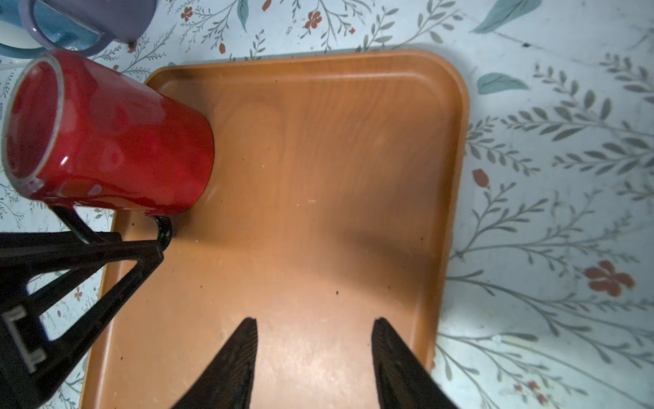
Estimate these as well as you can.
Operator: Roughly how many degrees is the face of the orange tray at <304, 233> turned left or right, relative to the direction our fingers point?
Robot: 25° left.
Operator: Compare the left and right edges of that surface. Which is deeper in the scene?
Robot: The left edge.
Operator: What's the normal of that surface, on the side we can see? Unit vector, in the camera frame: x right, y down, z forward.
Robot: (-0.32, -0.07, -0.95)
